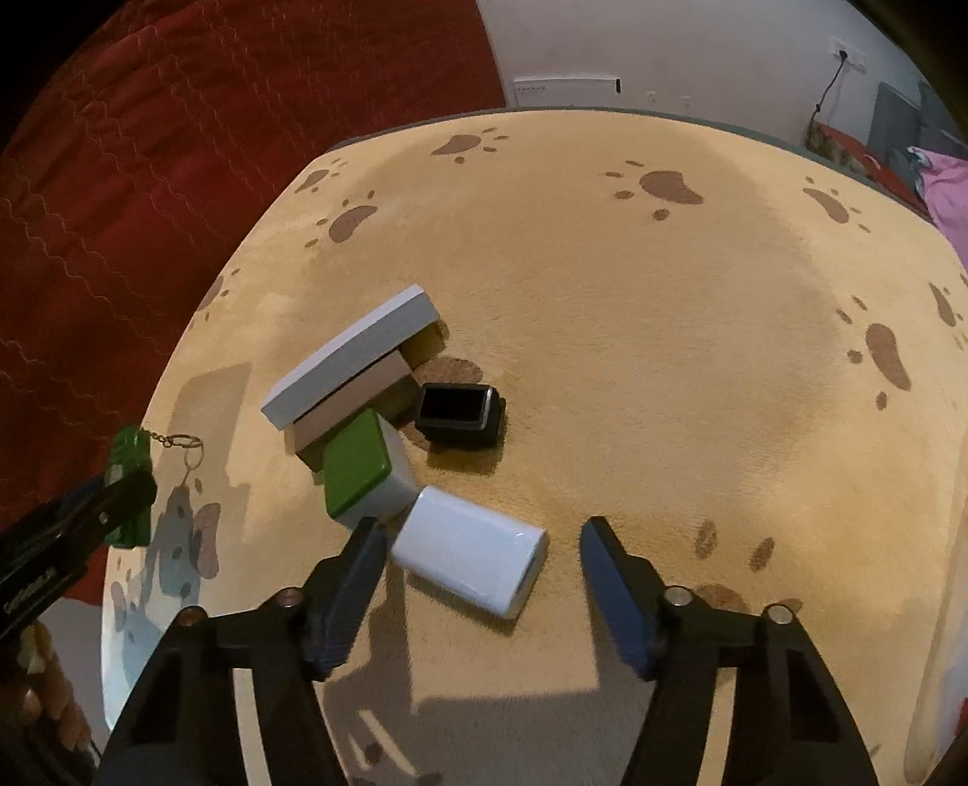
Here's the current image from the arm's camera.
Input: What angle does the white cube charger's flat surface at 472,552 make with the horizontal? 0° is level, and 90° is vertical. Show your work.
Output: Normal (right, down, forward): x=-0.23, y=-0.40, z=-0.89
Up: x=-0.23, y=-0.45, z=-0.86
Result: 3°
